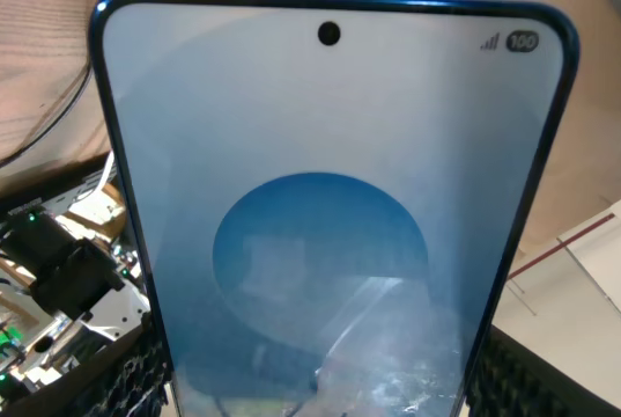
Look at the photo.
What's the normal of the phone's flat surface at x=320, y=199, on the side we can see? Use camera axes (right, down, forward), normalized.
x=-0.07, y=0.43, z=-0.90

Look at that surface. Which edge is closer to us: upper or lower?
upper

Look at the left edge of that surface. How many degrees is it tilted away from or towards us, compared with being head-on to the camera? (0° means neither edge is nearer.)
away by 3 degrees

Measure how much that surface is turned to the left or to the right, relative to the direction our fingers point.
left by 2 degrees

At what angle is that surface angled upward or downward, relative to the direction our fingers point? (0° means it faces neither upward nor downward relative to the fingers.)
up by 1 degree

